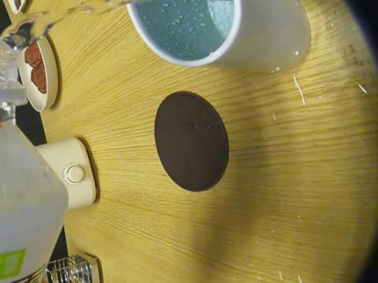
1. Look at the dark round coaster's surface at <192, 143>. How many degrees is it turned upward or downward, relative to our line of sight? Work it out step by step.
Normal (right, down, forward): x=-0.67, y=0.10, z=-0.73
Result: 8° down.
